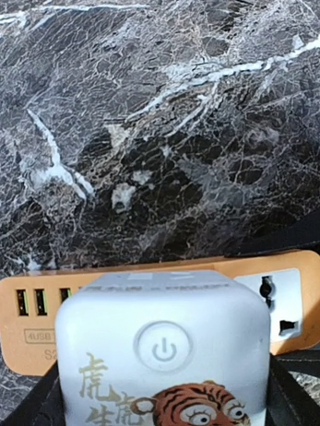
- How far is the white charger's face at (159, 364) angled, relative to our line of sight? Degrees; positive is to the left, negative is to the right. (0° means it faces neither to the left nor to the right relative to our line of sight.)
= -1
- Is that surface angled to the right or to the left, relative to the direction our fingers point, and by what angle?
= 2° right
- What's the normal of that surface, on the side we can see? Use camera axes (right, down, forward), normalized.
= x=0.02, y=-0.09, z=-1.00
